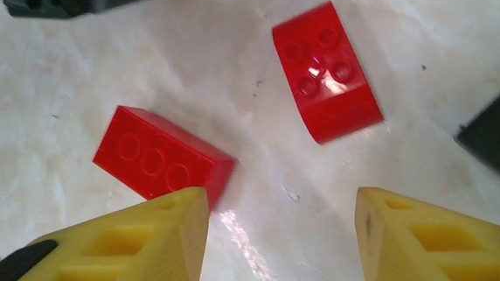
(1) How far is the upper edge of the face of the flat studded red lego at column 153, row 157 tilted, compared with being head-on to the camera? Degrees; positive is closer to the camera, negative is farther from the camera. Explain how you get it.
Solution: Normal (right, down, forward): x=-0.38, y=0.01, z=-0.93
Result: 2
